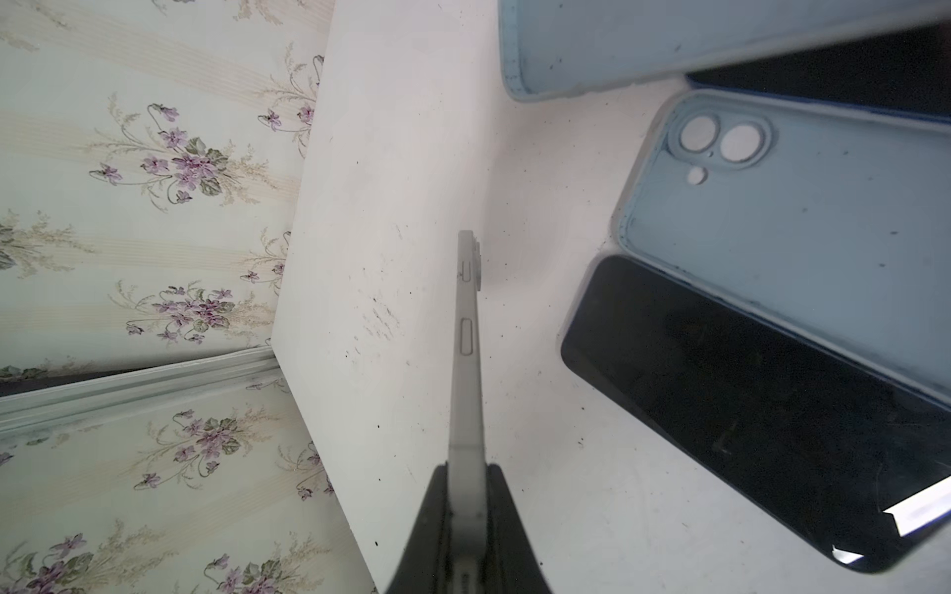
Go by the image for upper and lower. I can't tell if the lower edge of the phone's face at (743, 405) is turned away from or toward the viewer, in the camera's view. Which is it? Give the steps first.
Normal (right, down, forward): [-0.64, 0.11, -0.76]
Result: Away from the viewer
